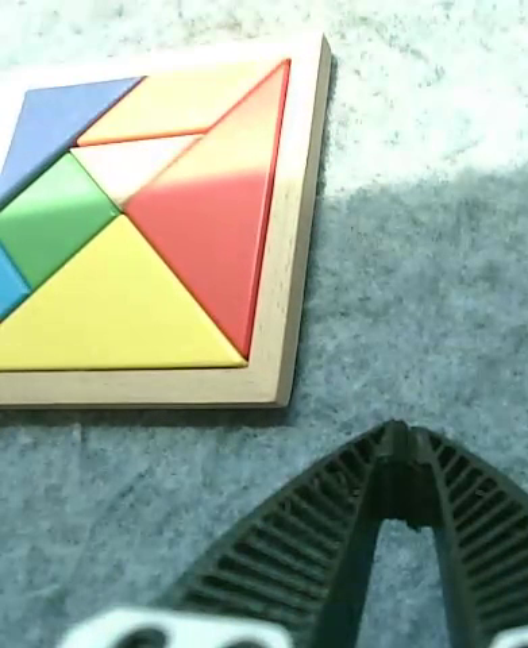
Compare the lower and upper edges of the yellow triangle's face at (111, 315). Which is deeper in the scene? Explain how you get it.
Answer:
Normal (right, down, forward): (-0.46, -0.30, -0.84)
Result: upper
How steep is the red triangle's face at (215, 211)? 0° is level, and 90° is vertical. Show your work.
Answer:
Normal (right, down, forward): (-0.45, -0.31, -0.84)
Up: (-0.46, -0.31, -0.83)
Result: 0 degrees
